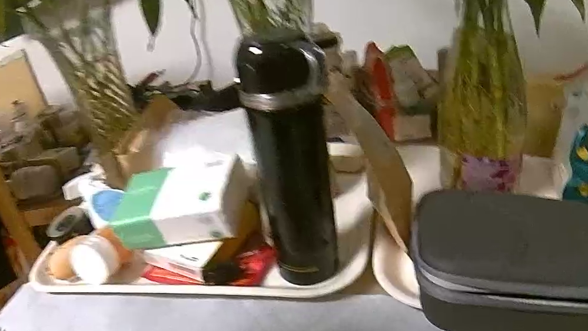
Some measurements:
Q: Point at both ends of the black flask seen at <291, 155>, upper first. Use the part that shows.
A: <270, 29> and <309, 285>
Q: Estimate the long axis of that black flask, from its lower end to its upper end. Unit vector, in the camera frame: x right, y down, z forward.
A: x=-0.12, y=-0.86, z=-0.50
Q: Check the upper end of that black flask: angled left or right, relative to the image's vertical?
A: left
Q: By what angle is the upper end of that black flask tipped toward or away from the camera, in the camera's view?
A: toward by 31 deg
